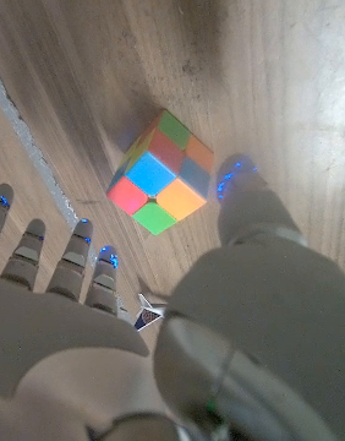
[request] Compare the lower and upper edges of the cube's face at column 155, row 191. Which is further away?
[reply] Lower
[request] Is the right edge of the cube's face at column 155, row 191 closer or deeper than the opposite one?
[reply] Closer
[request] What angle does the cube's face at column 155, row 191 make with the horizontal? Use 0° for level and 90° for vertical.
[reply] 1 degree
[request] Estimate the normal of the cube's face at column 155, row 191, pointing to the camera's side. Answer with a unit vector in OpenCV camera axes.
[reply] (-0.17, 0.69, -0.71)
